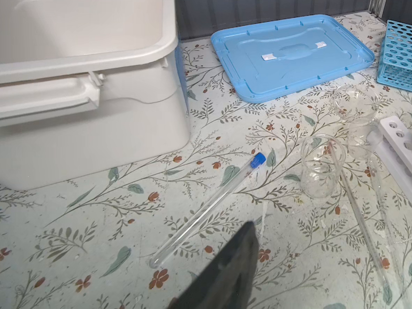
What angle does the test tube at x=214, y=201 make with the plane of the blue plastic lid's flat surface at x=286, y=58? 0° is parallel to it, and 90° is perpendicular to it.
2 deg.

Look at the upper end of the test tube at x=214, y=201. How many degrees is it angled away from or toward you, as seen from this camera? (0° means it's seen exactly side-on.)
Away from me by 9 deg.

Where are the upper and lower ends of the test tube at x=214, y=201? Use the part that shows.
x=262, y=153 and x=150, y=266

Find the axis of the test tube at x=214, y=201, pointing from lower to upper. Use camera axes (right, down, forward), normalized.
x=0.75, y=-0.63, z=0.22

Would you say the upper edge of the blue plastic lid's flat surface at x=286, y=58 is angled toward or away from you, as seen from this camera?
Away from me.

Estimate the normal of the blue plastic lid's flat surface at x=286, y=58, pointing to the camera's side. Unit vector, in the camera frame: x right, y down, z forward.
x=-0.22, y=-0.58, z=-0.78

